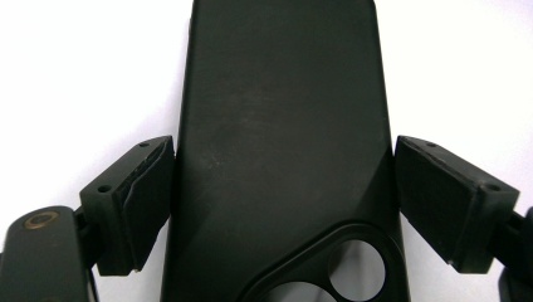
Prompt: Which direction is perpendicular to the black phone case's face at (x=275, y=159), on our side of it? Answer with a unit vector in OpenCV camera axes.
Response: (0.04, -0.24, -0.97)

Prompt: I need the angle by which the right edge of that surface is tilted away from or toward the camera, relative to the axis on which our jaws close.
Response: Away by 2 degrees

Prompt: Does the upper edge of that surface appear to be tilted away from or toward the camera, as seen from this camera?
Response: Away

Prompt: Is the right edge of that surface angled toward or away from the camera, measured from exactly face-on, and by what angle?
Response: Away by 4 degrees

